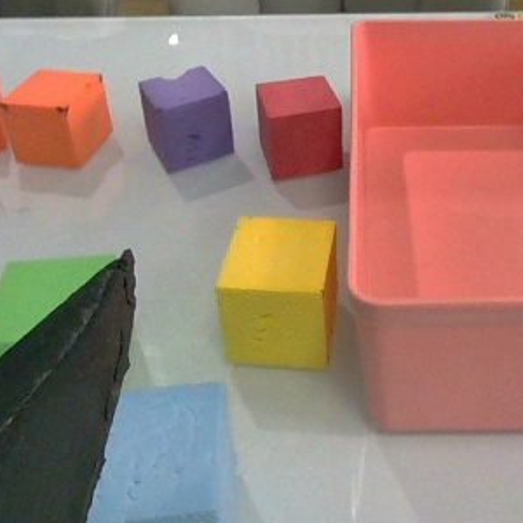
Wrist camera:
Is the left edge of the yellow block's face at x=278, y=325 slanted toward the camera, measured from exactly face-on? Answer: no
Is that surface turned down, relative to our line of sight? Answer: yes
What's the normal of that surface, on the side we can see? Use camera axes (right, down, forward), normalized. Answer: x=-0.21, y=0.68, z=-0.70
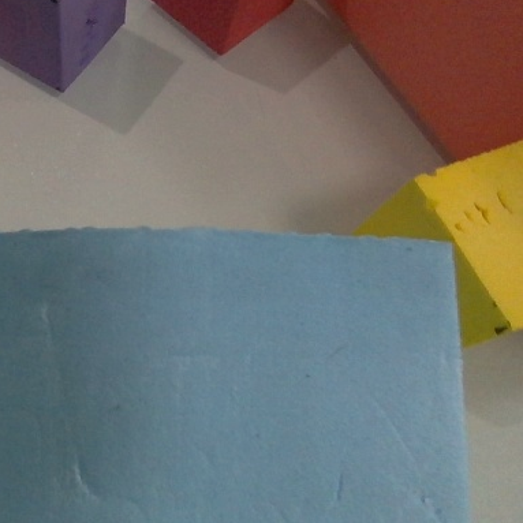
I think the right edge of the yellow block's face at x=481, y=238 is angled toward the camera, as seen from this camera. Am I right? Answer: no
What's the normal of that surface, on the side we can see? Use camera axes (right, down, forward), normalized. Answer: x=0.32, y=-0.37, z=-0.87
